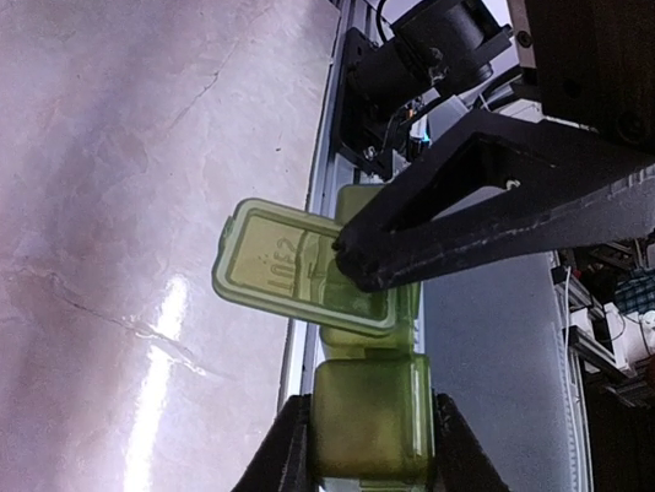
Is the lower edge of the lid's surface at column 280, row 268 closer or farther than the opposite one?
Closer

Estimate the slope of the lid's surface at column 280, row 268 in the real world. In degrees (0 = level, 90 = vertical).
26 degrees

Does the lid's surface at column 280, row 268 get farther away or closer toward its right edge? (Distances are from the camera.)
Farther away

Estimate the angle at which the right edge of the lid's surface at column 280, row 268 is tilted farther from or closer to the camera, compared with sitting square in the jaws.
Farther by 22 degrees

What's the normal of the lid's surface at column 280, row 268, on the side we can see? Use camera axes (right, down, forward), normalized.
x=0.30, y=-0.48, z=-0.83

